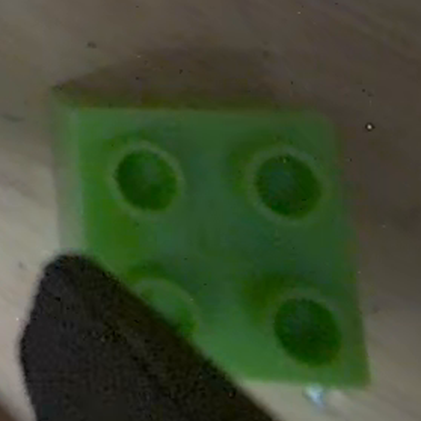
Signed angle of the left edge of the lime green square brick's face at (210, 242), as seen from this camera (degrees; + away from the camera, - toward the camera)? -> -15
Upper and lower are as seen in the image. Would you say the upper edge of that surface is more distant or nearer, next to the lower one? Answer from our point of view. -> Nearer.
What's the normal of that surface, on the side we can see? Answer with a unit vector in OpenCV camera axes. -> x=0.26, y=0.13, z=-0.96
